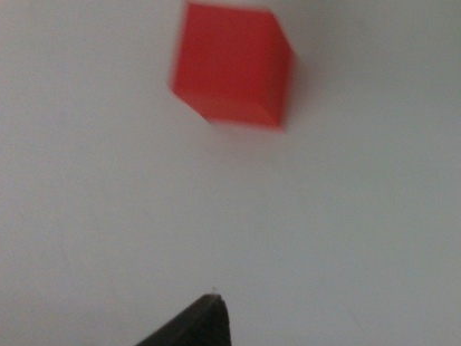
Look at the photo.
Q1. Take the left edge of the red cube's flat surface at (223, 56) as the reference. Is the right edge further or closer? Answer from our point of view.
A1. closer

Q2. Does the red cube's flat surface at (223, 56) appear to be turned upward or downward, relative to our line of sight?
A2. up

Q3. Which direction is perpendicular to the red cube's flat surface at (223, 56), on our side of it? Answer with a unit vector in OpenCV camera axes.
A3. (-0.28, -0.07, -0.96)

